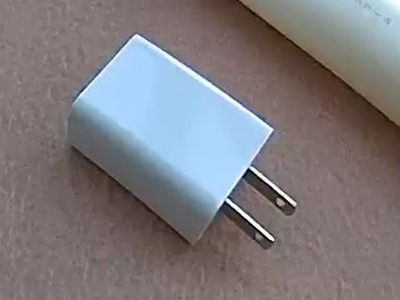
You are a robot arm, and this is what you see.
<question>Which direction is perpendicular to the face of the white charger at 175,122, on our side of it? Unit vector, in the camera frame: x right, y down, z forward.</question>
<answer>[0.21, -0.48, -0.85]</answer>
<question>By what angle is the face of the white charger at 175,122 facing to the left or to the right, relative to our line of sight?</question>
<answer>right by 12°</answer>
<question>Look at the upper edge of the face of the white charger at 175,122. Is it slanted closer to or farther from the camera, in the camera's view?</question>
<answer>farther</answer>
